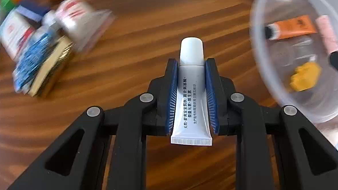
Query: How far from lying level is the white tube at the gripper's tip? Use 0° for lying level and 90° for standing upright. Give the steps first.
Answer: Ends: lower (191, 146); upper (192, 37)
Axis, upper to lower (right, down, forward): (-0.07, 0.93, -0.36)
Up: (0.05, -0.09, -0.99)
Result: 16 degrees
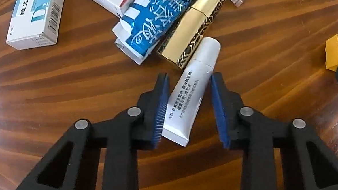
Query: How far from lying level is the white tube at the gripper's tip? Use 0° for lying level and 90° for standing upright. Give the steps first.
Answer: Ends: lower (170, 141); upper (210, 37)
Axis, upper to lower (right, down, forward): (-0.38, 0.92, -0.07)
Up: (-0.05, -0.06, -1.00)
Result: 2 degrees
